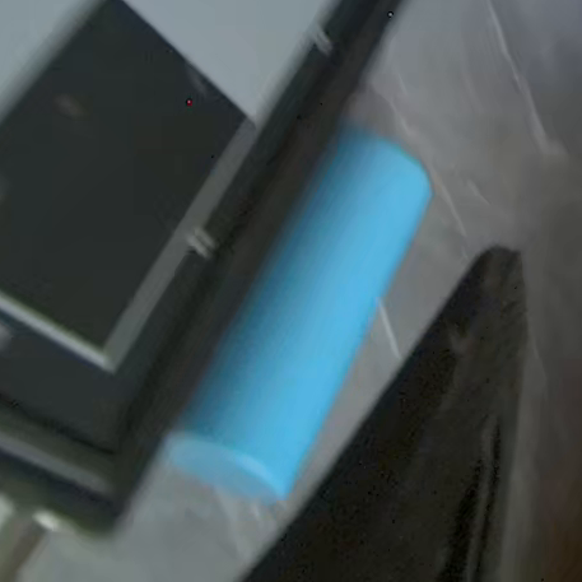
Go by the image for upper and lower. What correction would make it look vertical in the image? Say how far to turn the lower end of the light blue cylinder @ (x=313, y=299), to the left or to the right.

Turn it right by 25°.

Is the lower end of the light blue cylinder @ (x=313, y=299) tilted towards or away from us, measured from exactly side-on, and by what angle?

Towards by 15°.

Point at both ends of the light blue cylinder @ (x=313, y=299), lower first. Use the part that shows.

(x=224, y=490) and (x=388, y=142)

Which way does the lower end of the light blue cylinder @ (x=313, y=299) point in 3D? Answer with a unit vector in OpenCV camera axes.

[-0.40, 0.88, -0.25]

